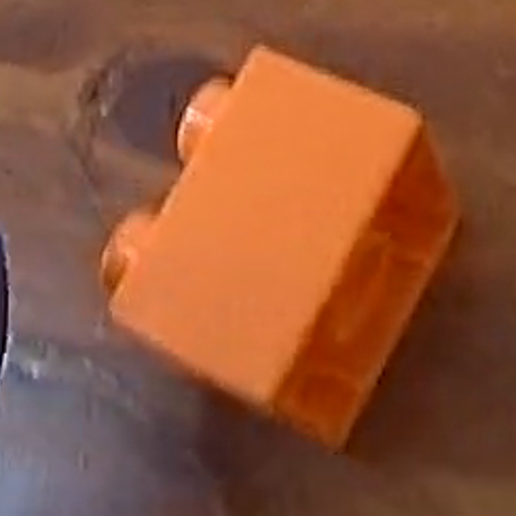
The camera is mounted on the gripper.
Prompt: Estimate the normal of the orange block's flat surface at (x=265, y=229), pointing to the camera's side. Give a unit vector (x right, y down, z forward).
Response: x=-0.27, y=-0.27, z=-0.92

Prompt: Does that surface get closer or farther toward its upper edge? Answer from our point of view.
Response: Farther.

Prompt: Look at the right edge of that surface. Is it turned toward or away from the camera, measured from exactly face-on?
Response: Toward.

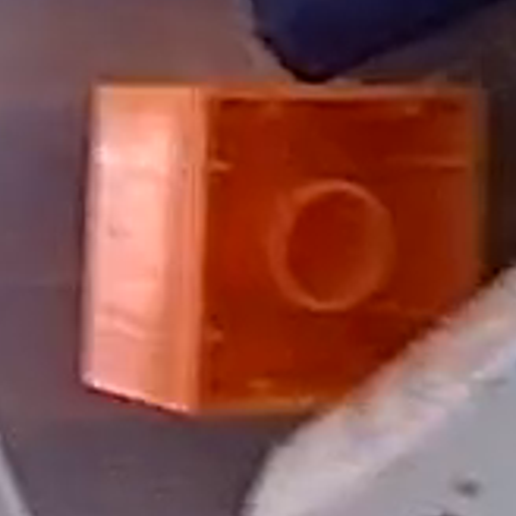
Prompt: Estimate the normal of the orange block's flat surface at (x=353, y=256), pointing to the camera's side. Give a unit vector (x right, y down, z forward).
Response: x=0.56, y=0.10, z=-0.82

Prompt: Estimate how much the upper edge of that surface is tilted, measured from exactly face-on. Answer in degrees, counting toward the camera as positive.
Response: 7

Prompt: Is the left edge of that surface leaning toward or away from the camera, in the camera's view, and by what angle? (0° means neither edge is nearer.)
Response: 37 degrees toward.

